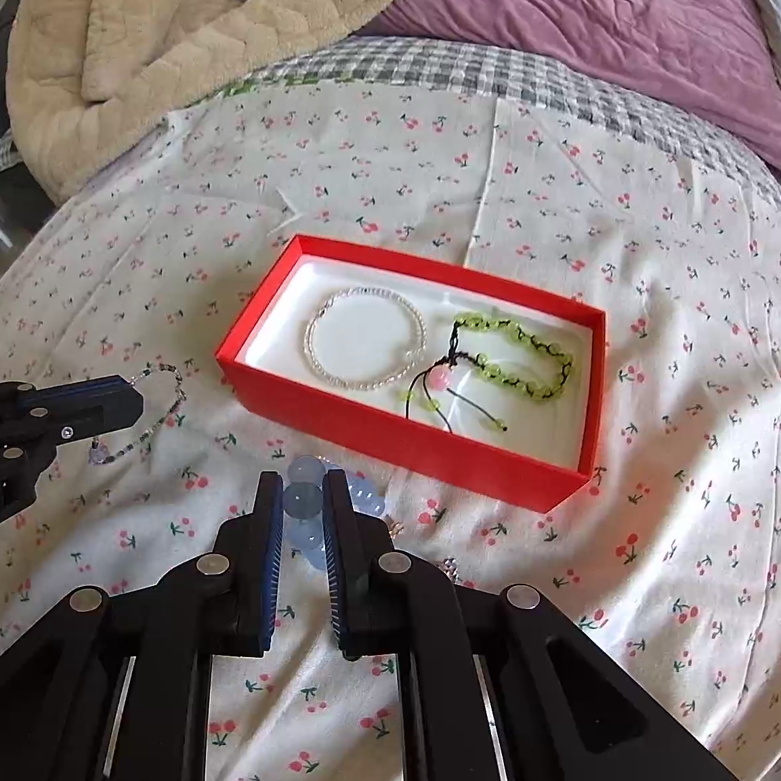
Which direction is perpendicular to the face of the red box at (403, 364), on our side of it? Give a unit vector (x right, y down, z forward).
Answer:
[-0.03, -0.44, -0.90]
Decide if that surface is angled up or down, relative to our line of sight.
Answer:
Up.
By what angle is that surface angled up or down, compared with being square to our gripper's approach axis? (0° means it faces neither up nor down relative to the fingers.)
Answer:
Up by 43 degrees.
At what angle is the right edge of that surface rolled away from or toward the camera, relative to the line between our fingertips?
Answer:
Toward the camera by 12 degrees.
